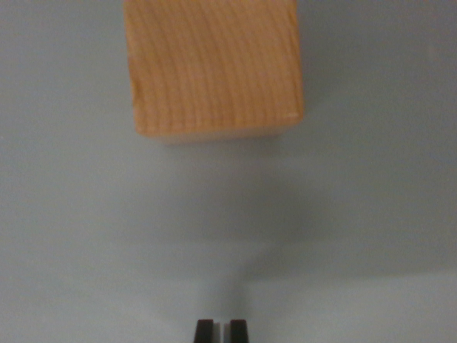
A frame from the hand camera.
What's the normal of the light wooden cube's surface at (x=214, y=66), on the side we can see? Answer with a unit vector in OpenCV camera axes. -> [0.03, 0.05, -1.00]
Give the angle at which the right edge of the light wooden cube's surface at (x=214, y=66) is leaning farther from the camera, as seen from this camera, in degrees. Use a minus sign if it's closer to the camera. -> 0
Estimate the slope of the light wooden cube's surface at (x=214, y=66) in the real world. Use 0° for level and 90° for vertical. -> 2 deg
